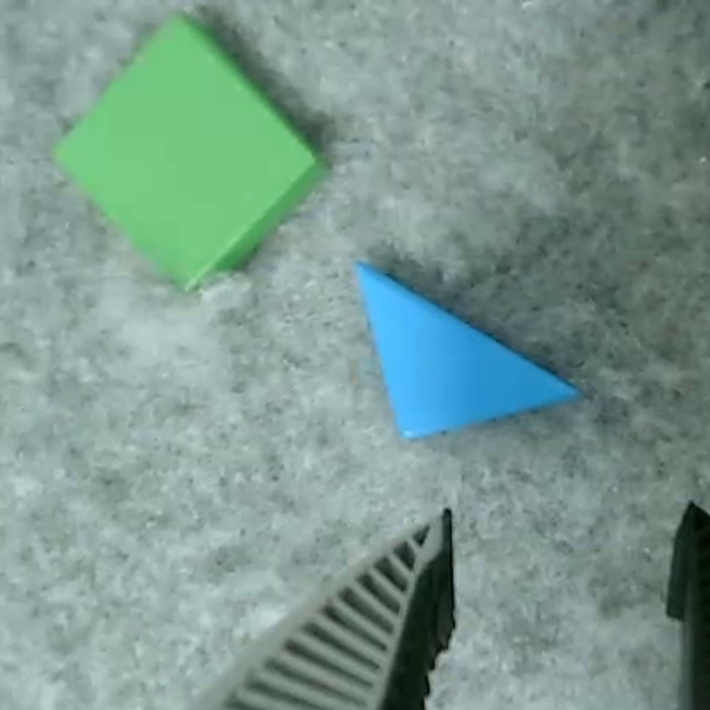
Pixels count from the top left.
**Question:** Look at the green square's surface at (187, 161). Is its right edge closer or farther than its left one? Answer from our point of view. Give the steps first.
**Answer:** Normal (right, down, forward): (-0.23, 0.15, -0.96)
Result: closer

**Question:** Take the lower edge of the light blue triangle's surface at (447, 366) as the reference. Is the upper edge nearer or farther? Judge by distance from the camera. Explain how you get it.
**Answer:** Normal (right, down, forward): (-0.19, 0.15, -0.97)
Result: nearer

